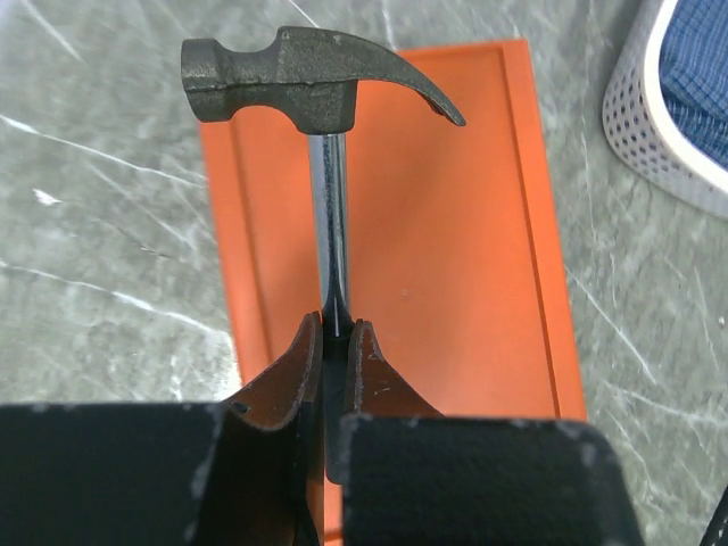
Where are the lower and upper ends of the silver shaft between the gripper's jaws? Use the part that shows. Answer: (338,334) and (324,134)
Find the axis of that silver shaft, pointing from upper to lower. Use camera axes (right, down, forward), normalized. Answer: x=0.03, y=0.89, z=0.46
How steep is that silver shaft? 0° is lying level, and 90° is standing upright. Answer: 28 degrees
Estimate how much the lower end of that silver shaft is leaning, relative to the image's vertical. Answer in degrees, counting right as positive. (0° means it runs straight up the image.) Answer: 4
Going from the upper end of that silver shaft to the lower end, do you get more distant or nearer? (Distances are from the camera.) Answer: more distant
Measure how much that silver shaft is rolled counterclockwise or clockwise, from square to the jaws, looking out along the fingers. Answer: 2 degrees counterclockwise
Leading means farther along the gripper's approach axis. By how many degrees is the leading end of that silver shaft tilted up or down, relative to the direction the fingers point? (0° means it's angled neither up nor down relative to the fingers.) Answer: 67 degrees up
